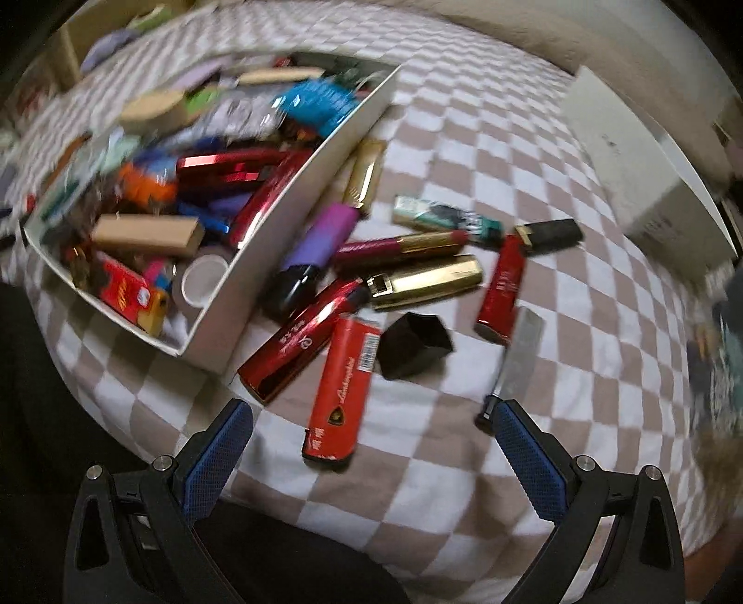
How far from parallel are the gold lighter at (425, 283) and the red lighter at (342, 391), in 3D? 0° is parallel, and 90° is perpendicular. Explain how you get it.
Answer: Ends: right (482, 269); left (368, 298)
Axis, left to right (right, down, forward): [0.95, -0.25, 0.20]
Other ends: upper (361, 318); lower (324, 464)
Other axis, lower to upper: [0.23, -0.89, 0.39]
Result: 59°.
